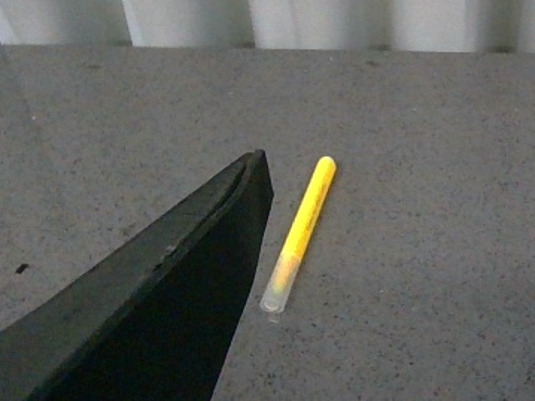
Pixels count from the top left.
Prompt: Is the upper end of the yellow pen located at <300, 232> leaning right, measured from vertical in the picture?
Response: Yes.

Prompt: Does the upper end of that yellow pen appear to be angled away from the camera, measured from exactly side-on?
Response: Yes.

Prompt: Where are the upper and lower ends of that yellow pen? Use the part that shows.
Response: <330, 157> and <268, 313>

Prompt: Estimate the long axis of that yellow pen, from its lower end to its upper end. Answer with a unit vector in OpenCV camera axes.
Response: [0.33, -0.75, 0.57]

